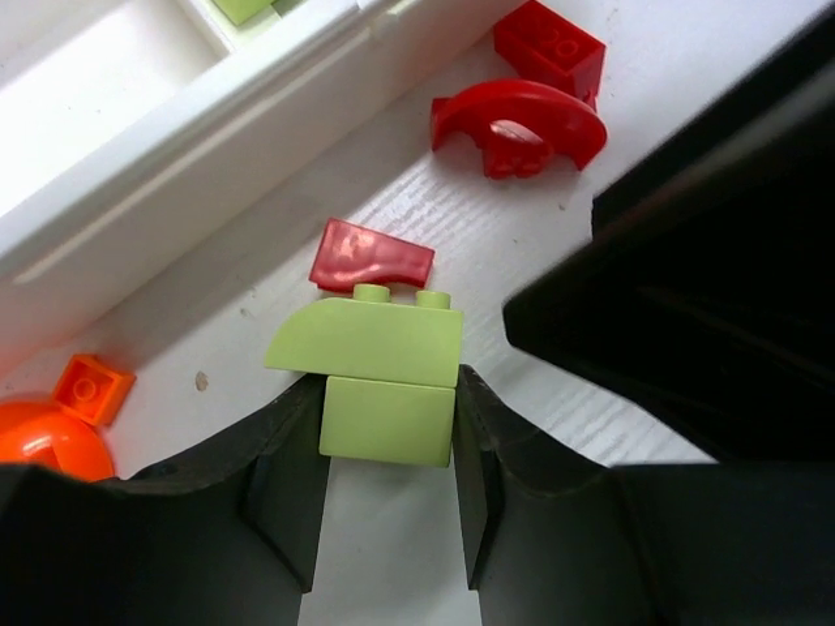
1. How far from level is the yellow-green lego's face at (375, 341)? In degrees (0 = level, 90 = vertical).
2 degrees
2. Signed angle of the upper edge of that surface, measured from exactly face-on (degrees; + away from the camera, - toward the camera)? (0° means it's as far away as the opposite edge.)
2
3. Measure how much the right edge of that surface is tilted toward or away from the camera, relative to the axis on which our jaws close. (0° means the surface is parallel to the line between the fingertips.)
1 degree away from the camera
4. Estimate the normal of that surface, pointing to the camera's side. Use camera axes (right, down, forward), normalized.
x=0.01, y=-0.09, z=-1.00
